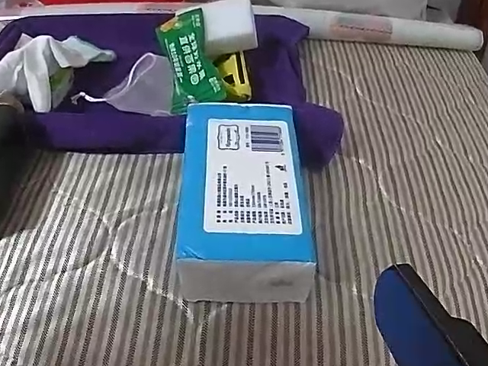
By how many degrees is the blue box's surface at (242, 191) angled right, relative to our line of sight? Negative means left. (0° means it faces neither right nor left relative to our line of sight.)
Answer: 5
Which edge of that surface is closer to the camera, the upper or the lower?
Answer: The lower edge.
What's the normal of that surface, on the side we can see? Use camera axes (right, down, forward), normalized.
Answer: (0.07, -0.67, -0.74)
